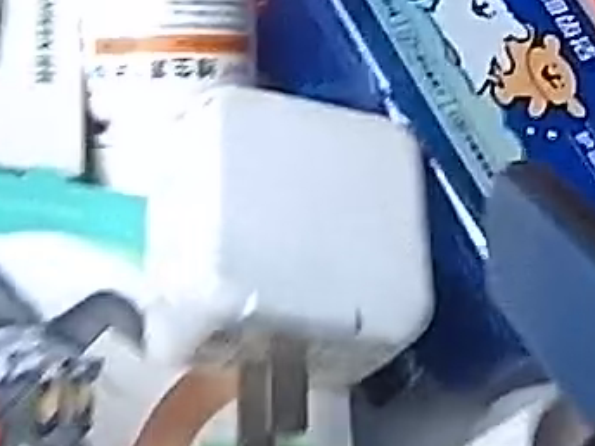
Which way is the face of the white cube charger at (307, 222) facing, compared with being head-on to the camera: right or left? Right.
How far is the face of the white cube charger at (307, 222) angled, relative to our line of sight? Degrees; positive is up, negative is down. 27
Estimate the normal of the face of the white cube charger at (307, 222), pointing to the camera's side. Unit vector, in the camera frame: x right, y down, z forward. x=0.37, y=-0.41, z=-0.83
